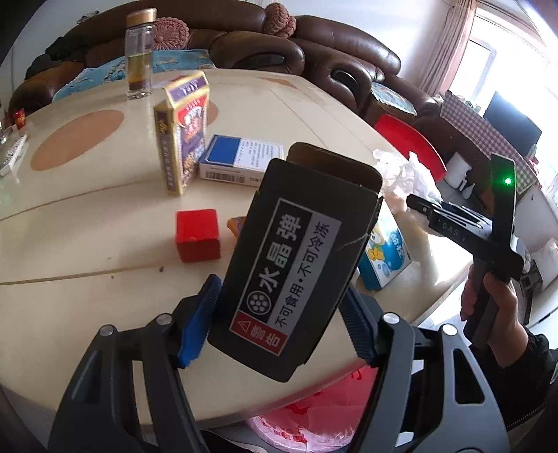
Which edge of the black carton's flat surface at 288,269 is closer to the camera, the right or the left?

the right edge

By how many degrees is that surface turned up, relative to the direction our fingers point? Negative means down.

20

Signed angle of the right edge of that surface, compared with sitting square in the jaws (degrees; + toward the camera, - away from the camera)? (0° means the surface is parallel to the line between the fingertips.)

18

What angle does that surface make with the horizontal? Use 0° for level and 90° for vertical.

45°

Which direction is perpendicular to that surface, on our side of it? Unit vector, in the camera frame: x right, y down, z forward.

(-0.29, -0.08, -0.95)

